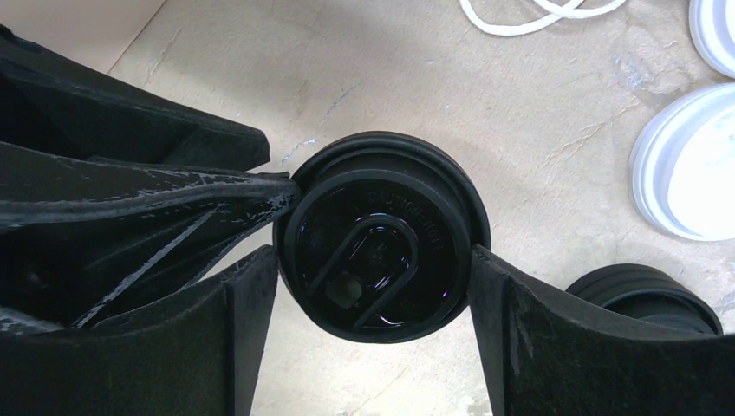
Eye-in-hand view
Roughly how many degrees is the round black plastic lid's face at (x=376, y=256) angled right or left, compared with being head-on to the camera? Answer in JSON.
{"direction": "left", "degrees": 4}
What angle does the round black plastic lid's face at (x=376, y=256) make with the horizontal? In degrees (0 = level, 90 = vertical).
4 degrees
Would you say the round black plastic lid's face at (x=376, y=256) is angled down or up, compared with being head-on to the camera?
down
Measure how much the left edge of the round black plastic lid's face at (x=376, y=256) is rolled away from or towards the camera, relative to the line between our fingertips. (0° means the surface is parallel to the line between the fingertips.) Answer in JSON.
{"direction": "away", "degrees": 4}
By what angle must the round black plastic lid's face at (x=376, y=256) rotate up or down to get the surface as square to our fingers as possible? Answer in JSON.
{"turn": "down", "degrees": 37}
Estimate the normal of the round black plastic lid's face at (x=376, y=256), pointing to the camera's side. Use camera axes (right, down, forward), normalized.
[-0.08, 0.23, -0.97]
